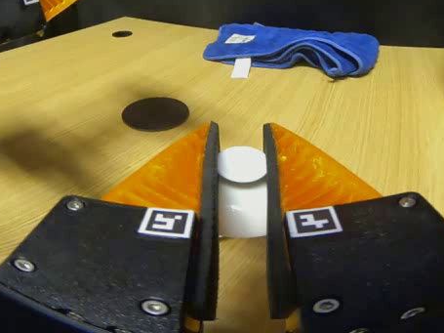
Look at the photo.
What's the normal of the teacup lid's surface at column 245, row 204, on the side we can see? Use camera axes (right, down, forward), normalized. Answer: x=-0.14, y=-0.65, z=-0.75
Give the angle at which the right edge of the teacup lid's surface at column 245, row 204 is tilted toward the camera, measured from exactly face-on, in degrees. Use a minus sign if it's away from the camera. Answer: 7
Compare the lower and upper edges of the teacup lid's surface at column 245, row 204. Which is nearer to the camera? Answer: the lower edge
